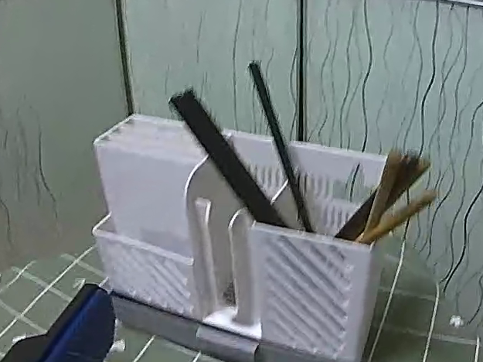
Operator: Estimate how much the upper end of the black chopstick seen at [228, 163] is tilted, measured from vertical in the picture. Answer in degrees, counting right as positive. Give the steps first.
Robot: Ends: upper [179, 92]; lower [278, 233]
Result: -35
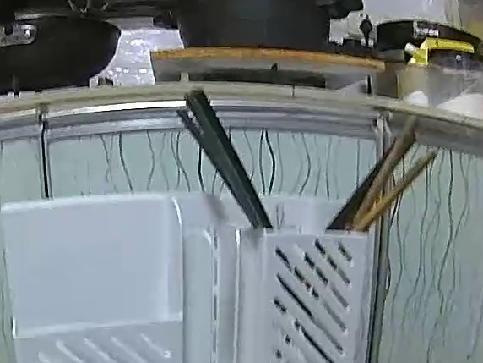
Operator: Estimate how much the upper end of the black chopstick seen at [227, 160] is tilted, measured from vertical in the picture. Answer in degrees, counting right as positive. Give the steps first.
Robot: Ends: upper [189, 92]; lower [263, 231]
Result: -28
